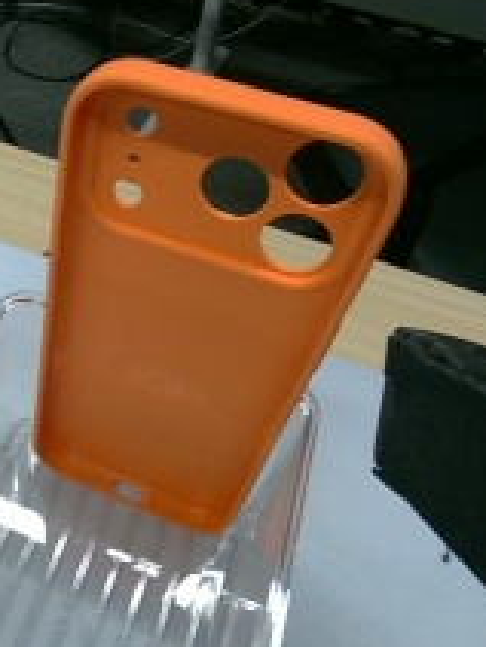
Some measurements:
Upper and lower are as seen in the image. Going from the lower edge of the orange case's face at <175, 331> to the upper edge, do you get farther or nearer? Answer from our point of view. nearer
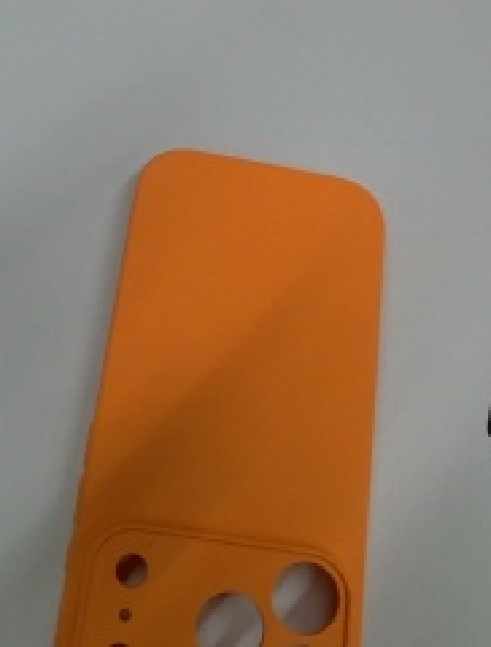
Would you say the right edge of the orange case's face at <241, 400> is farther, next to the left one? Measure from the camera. yes
